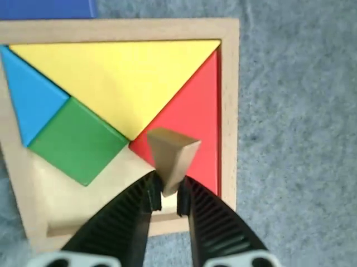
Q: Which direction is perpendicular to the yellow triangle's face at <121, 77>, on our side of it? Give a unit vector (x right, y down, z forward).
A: (0.17, 0.26, -0.95)
